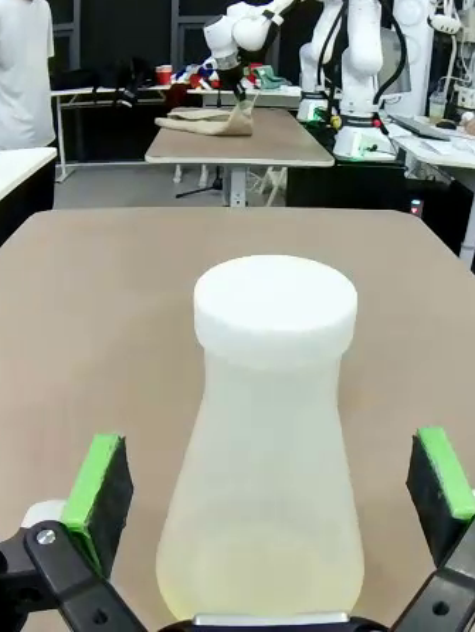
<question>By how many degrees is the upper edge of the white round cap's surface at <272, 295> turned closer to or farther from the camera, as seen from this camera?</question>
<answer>62° farther</answer>
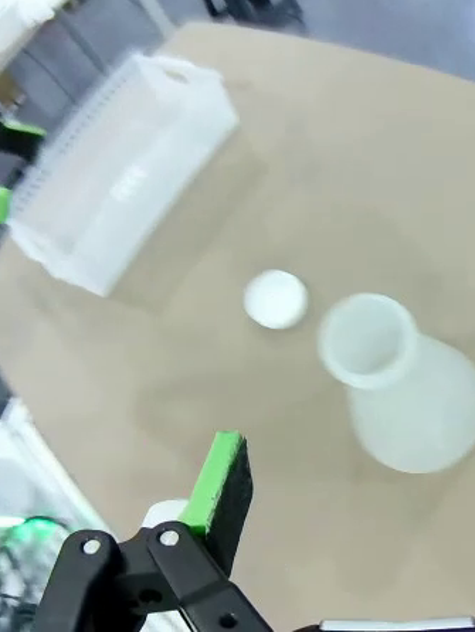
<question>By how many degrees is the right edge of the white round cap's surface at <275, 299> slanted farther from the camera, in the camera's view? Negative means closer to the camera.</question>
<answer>-28</answer>
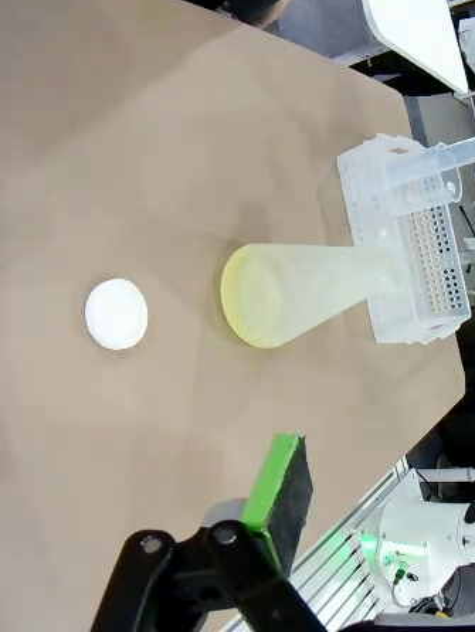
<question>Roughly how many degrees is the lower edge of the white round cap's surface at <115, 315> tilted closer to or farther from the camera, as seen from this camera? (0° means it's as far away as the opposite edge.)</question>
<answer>8° closer</answer>
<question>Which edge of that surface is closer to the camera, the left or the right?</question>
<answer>Left</answer>
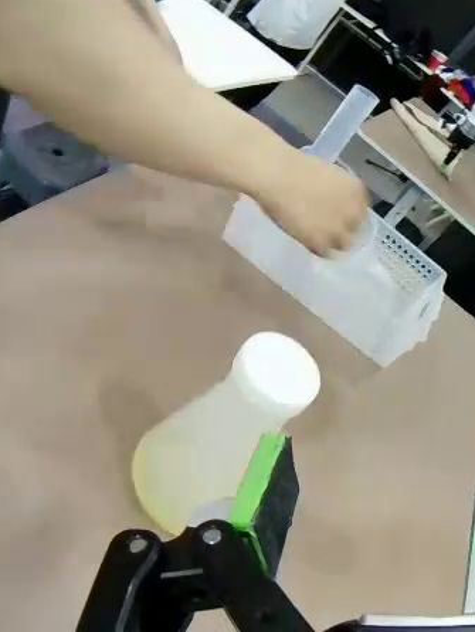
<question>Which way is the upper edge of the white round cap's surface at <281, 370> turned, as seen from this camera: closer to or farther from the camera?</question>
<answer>Farther</answer>
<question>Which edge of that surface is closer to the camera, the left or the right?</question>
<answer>Left</answer>
